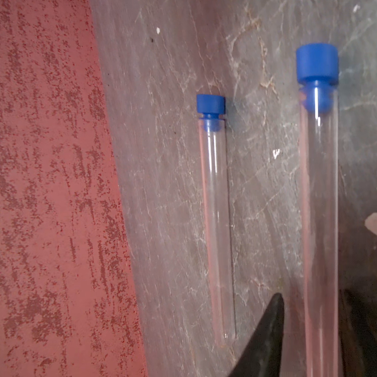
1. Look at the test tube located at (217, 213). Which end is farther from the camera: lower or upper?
lower
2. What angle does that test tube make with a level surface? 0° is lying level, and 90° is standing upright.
2 deg
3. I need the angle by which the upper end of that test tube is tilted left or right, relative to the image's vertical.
3 deg left
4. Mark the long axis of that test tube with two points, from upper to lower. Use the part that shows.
(210, 95) and (225, 345)
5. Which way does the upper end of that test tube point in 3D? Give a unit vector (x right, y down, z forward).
(-0.09, -0.97, -0.24)
